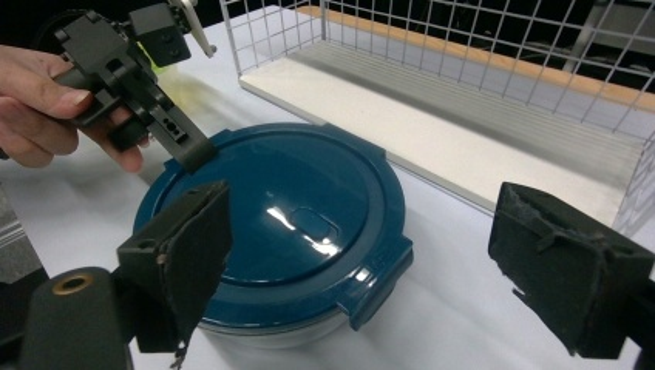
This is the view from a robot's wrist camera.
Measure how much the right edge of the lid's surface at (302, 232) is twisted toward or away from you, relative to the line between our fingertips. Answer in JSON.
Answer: {"direction": "toward", "degrees": 3}
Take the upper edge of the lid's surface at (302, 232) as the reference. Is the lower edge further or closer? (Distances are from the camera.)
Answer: closer
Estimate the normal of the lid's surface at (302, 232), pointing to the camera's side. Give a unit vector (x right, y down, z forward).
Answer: [-0.04, -0.69, -0.72]
